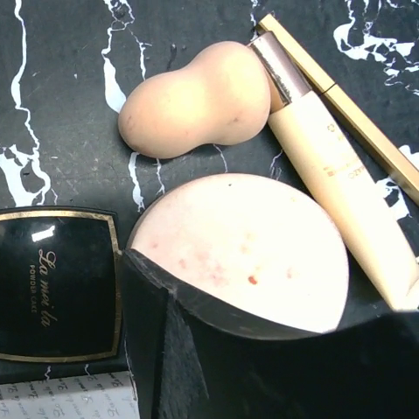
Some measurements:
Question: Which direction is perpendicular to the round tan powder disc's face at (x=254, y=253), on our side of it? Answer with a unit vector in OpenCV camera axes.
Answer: [0.28, 0.07, -0.96]

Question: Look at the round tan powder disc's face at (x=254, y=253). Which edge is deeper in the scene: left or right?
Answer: The right edge

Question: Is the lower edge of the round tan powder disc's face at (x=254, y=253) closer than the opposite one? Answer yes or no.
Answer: No

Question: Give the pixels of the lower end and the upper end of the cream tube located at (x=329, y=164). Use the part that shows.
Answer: (x=413, y=309) and (x=257, y=37)

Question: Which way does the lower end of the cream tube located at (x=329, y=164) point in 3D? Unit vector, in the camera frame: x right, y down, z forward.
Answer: [0.46, 0.87, 0.19]

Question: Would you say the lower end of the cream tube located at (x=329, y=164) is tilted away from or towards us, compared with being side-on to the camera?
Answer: Away from us

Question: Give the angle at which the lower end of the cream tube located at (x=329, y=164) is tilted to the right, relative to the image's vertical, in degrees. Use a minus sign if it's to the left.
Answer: 30

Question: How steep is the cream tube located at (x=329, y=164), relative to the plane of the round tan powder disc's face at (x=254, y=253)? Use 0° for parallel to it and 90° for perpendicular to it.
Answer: 0 degrees

